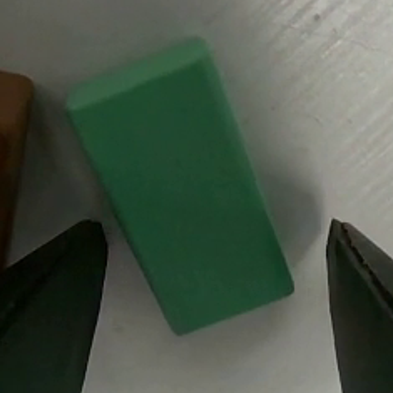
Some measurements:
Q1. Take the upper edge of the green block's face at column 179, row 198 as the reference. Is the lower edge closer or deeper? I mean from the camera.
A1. deeper

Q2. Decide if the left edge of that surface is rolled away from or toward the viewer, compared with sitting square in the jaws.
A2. toward the viewer

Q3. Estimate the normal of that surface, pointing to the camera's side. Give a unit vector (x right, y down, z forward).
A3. (0.12, 0.44, -0.89)

